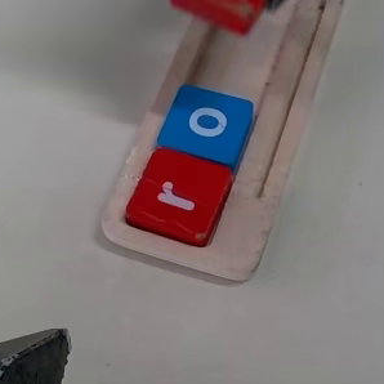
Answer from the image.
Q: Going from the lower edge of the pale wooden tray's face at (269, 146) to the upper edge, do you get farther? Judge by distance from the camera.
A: yes
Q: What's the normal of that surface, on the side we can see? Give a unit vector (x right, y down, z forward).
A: [-0.03, -0.54, -0.84]
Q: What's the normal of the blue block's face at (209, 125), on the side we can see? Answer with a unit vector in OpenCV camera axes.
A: [-0.01, -0.53, -0.85]
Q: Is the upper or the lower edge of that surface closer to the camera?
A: the lower edge
